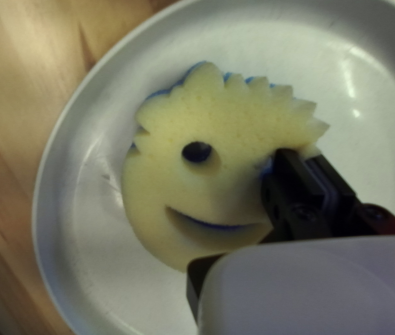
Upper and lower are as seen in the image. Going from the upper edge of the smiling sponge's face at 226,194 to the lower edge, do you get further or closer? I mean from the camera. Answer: further
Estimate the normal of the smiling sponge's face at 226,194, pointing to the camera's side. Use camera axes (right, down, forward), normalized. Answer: (0.02, 0.36, -0.93)
